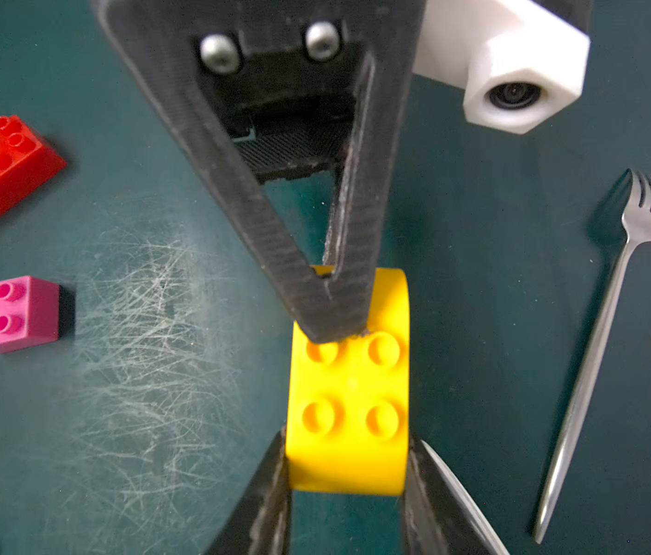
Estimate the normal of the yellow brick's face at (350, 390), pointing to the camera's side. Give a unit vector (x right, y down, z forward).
(-0.03, -0.20, -0.98)
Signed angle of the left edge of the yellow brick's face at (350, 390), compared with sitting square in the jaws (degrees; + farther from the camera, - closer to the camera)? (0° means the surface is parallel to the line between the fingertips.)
0
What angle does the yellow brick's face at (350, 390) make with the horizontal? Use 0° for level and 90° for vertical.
5°
